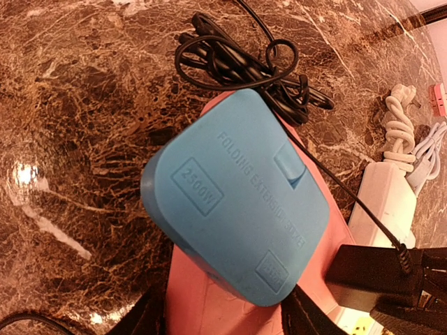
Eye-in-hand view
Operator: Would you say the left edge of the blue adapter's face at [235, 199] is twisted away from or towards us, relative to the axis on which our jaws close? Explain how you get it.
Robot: Normal (right, down, forward): x=0.52, y=-0.15, z=-0.84
Line between the fingertips: x=1.00, y=-0.02, z=0.01
Result: Towards us.
